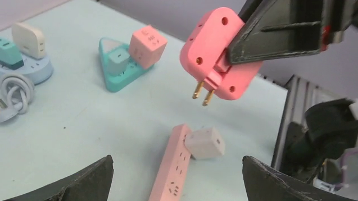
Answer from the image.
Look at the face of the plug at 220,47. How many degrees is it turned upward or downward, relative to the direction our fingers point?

33 degrees up.

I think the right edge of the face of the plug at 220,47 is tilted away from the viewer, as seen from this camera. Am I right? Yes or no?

Yes.

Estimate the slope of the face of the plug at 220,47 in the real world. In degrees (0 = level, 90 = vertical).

52 degrees.

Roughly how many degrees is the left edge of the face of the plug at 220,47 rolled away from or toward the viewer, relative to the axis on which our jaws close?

20 degrees toward.

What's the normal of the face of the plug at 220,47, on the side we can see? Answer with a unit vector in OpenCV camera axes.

x=0.34, y=0.14, z=-0.93

